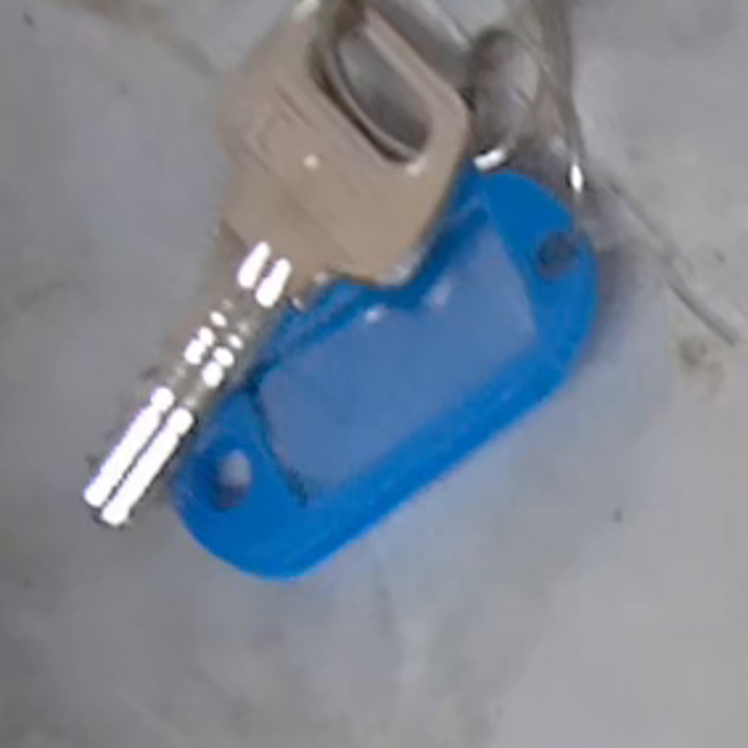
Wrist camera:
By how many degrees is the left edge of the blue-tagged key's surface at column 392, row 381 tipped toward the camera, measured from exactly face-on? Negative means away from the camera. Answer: -38
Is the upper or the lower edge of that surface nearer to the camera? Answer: Lower
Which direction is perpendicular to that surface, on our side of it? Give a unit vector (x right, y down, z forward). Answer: [-0.59, -0.31, -0.75]
